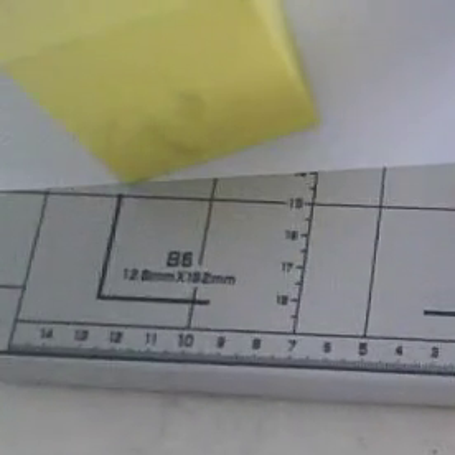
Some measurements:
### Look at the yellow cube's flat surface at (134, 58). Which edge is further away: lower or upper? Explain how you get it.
Normal (right, down, forward): [0.22, 0.76, -0.61]
Result: The lower edge.

